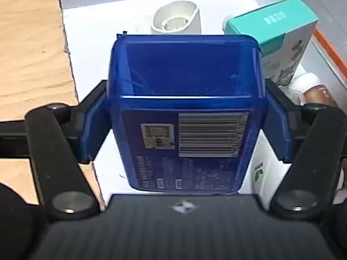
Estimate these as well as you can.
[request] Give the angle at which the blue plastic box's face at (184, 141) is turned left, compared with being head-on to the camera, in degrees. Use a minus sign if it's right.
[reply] 3
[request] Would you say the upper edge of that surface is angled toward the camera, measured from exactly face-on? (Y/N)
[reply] Y
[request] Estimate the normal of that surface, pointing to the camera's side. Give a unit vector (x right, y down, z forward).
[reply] x=-0.05, y=0.81, z=-0.59
